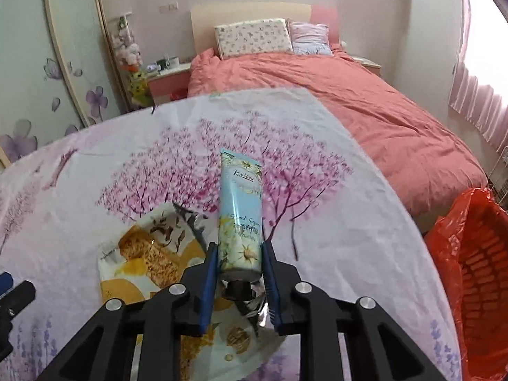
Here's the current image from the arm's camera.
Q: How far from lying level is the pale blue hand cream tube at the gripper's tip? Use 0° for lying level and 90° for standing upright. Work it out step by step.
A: Ends: lower x=239, y=282; upper x=242, y=148
Axis, upper to lower (right, down, forward): (0.02, 0.76, -0.65)
Up: (-0.04, -0.69, -0.73)
Result: 3 degrees
